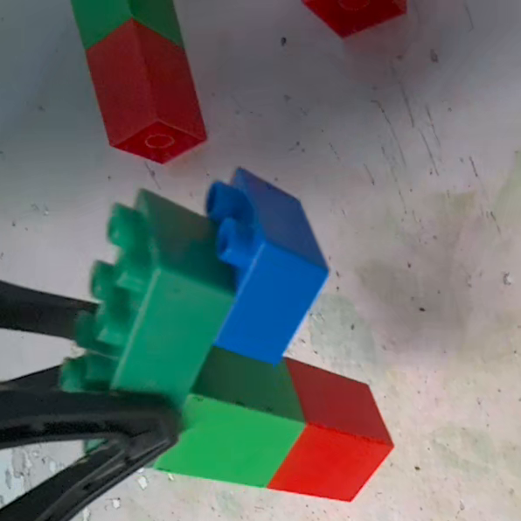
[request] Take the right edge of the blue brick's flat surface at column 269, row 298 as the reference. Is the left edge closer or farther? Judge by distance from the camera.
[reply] closer
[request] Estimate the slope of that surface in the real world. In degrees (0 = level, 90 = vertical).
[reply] 59 degrees
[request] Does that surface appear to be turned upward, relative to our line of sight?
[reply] no
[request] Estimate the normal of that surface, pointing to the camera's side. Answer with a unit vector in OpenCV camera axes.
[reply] (0.19, 0.53, -0.83)
